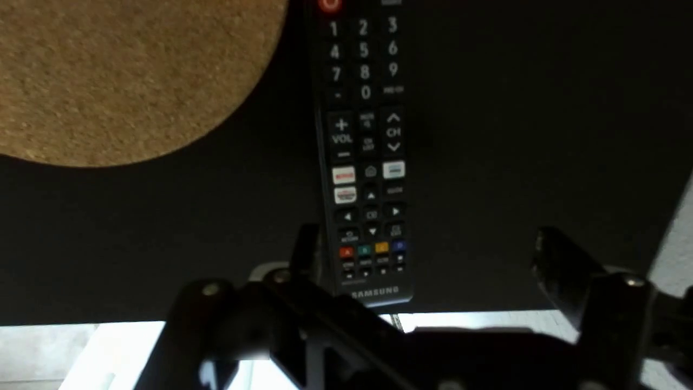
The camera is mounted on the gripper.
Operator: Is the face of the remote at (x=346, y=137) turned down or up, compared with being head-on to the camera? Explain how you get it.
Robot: Normal (right, down, forward): x=0.19, y=0.41, z=-0.89
Result: Down.
